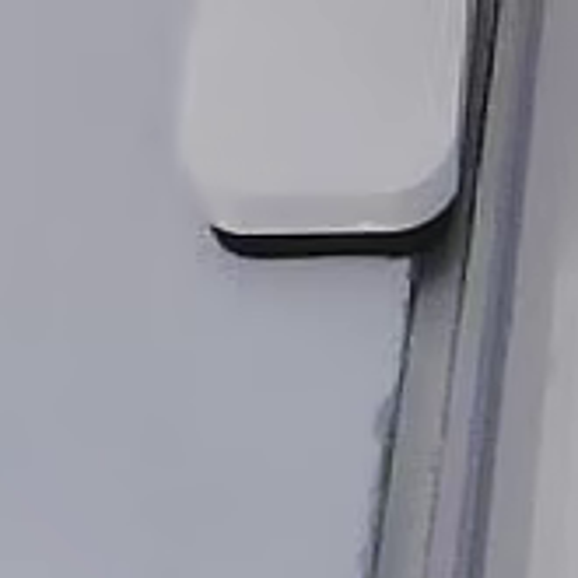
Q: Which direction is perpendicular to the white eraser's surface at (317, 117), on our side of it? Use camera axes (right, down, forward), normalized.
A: (-0.18, -0.59, -0.79)
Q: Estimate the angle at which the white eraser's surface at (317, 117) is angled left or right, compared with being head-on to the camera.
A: 12° left
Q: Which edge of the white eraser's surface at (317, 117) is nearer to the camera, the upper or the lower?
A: the lower edge
